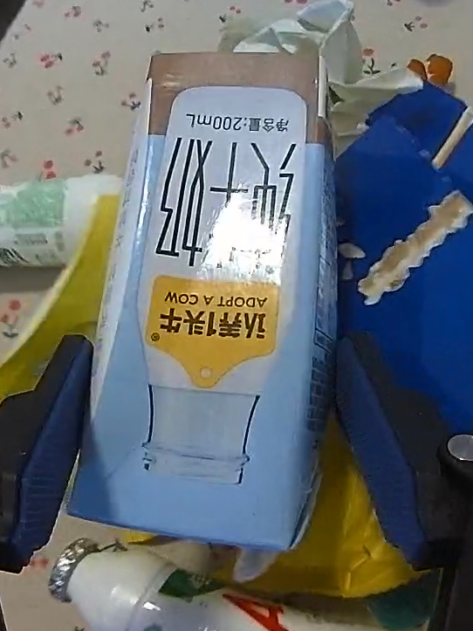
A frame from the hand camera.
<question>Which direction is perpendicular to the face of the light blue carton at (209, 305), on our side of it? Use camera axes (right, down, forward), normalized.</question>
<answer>x=-0.14, y=-0.26, z=-0.95</answer>
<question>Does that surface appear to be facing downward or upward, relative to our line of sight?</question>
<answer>upward</answer>
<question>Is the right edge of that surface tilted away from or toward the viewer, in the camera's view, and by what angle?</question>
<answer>toward the viewer by 11°</answer>
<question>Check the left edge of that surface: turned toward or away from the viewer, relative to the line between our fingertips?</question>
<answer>away from the viewer</answer>
